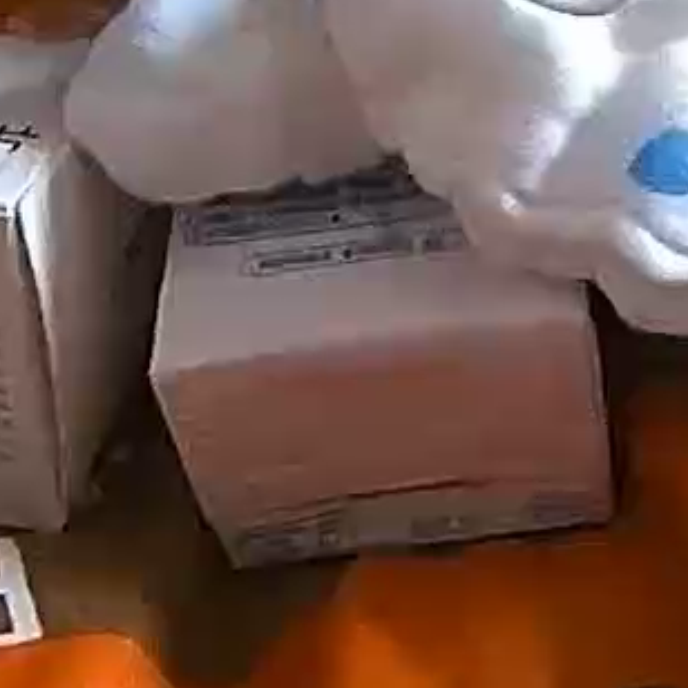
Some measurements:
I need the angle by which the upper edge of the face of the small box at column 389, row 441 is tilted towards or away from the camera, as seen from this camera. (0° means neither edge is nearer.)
37° towards
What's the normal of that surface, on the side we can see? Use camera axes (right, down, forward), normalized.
(-0.09, 0.55, -0.83)
